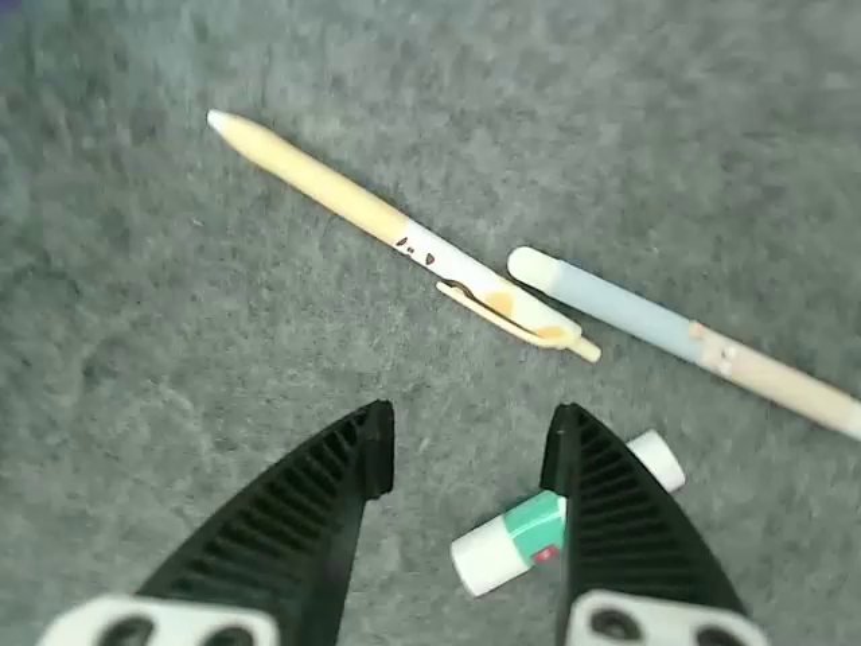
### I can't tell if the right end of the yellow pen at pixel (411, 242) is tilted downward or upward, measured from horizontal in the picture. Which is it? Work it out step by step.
Ends: right (595, 364); left (210, 108)
Result: down

